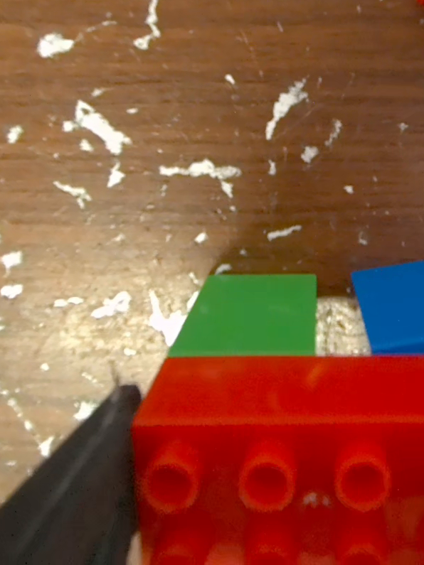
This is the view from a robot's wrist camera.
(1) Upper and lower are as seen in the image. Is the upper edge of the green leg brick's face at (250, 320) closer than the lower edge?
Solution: no
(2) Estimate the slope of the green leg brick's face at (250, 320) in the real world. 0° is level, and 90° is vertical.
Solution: 89 degrees
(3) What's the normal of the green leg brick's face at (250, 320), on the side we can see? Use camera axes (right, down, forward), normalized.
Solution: [-0.08, -0.91, -0.40]
